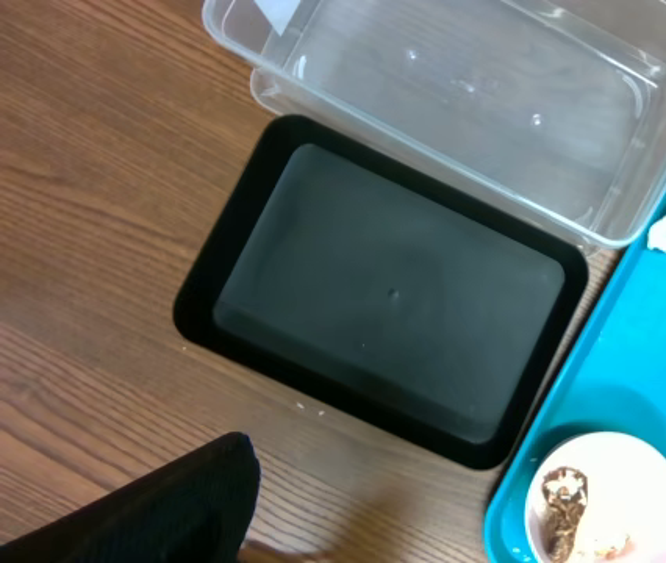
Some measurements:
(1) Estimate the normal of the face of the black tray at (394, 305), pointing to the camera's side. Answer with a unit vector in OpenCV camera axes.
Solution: (-0.23, -0.06, -0.97)
